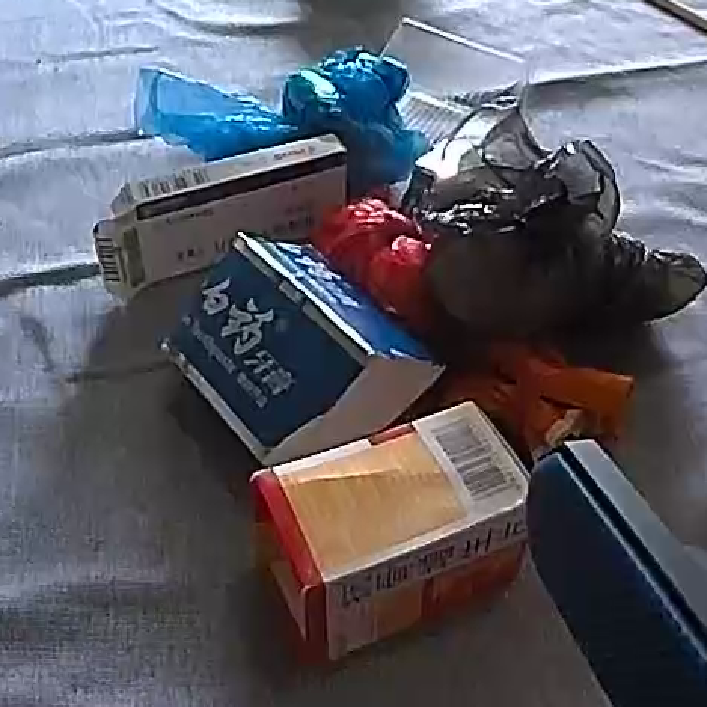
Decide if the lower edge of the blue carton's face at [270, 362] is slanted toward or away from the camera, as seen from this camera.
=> Toward.
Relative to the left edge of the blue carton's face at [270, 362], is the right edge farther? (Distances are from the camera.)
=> No.
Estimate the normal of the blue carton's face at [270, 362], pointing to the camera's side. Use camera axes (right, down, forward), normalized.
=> [-0.44, -0.32, -0.84]
